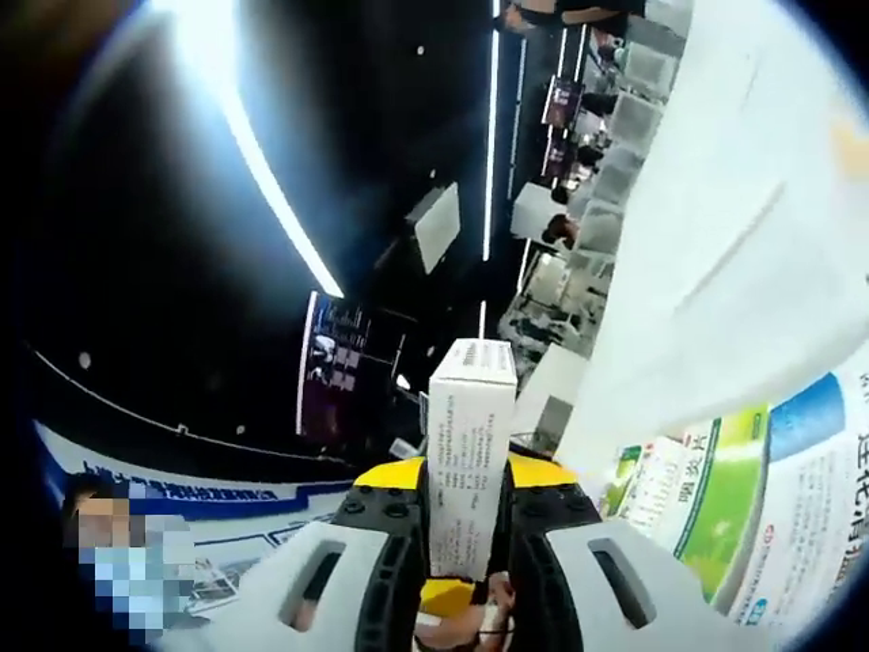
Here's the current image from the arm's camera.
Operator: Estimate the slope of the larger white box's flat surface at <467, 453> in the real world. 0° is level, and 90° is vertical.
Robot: 78°.
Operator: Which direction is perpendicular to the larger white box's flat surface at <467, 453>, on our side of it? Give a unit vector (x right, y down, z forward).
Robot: (-0.15, 0.06, -0.99)
